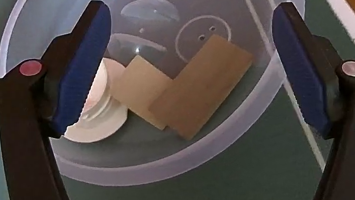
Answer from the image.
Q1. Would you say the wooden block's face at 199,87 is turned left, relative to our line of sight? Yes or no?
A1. yes

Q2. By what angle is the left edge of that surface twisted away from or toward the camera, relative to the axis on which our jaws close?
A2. 19° away from the camera

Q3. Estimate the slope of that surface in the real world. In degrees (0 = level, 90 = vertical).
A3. 1°

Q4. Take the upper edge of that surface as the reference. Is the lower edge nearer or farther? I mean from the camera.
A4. nearer

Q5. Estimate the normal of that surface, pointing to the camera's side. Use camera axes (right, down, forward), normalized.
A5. [-0.34, -0.32, -0.88]

